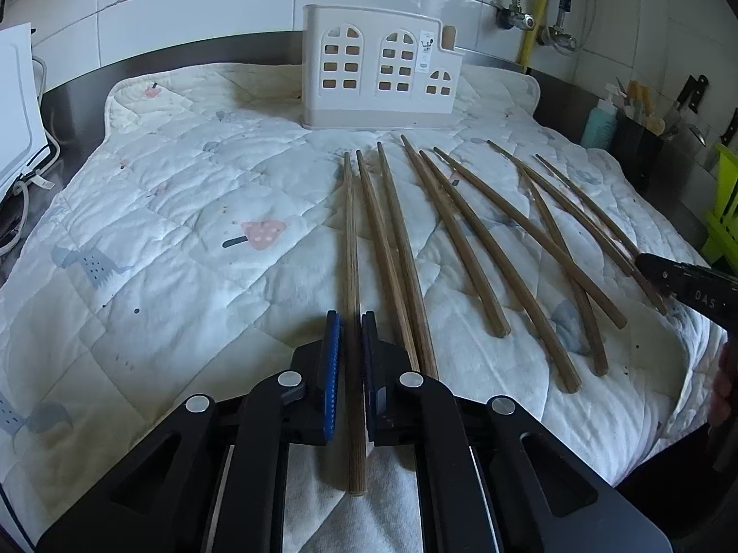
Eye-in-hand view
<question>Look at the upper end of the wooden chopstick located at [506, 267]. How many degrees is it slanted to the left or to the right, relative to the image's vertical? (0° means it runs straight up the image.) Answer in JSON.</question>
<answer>{"direction": "left", "degrees": 33}</answer>
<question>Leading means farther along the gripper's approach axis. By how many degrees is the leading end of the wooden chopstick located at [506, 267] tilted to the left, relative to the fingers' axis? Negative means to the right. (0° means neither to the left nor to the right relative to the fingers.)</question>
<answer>10</answer>
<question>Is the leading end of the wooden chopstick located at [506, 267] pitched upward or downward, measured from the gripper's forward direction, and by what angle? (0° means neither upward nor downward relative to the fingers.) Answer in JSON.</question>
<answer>{"direction": "up", "degrees": 26}</answer>
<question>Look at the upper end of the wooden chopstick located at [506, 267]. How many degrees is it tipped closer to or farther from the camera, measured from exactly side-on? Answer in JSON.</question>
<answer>{"direction": "farther", "degrees": 40}</answer>
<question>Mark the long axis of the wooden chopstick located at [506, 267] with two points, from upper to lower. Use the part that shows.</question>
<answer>[419, 152] and [576, 391]</answer>
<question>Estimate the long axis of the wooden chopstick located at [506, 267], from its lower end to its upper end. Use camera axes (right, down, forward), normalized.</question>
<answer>(-0.20, -0.73, 0.66)</answer>
